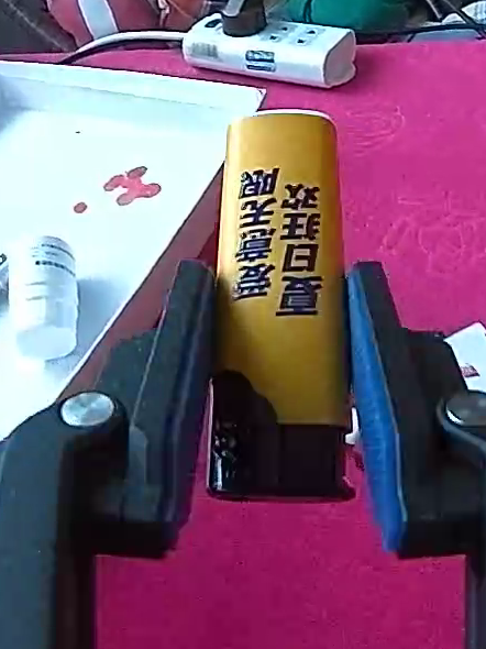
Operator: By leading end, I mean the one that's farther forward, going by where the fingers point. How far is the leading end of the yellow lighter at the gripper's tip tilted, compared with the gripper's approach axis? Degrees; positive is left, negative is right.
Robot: 0
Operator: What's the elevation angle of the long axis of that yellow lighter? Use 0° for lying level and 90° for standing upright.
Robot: 15 degrees
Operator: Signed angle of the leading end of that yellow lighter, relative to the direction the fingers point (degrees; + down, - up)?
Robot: -35
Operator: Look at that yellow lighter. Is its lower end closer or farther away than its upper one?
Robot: Closer
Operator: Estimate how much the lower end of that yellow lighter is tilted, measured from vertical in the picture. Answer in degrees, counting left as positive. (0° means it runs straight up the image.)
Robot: -1
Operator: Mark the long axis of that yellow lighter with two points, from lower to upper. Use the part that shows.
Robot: [284, 501] and [280, 110]
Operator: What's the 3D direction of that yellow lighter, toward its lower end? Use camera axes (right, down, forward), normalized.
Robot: x=-0.02, y=0.93, z=-0.37
